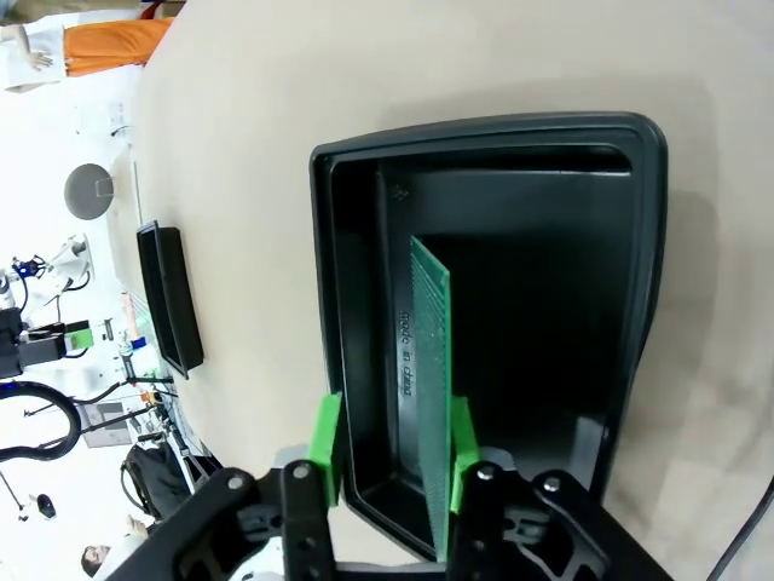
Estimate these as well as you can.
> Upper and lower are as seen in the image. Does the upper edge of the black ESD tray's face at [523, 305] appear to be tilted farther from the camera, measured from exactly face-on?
no
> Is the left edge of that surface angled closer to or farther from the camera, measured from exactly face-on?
farther from the camera
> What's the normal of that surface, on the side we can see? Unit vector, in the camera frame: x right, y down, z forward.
(-0.72, 0.21, -0.66)
